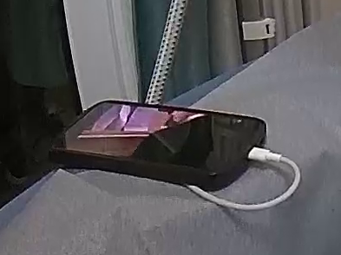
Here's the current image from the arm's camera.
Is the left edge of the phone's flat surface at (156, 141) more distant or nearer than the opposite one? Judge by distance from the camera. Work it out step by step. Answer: Normal (right, down, forward): (-0.13, -0.87, -0.47)
Result: more distant
